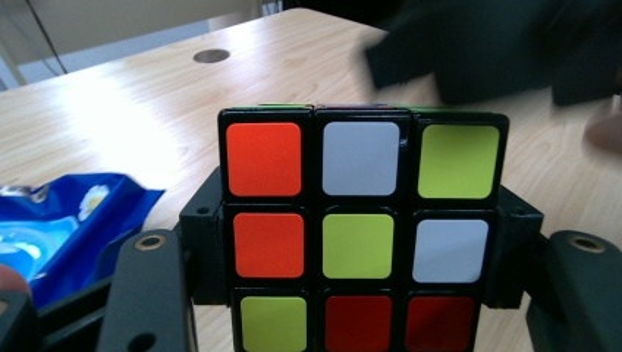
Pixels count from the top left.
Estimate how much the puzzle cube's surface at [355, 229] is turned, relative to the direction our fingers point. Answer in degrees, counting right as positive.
-2
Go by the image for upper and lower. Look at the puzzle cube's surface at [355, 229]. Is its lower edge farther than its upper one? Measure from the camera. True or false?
true
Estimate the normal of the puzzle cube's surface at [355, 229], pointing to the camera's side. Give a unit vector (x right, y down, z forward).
(-0.03, 0.17, -0.98)
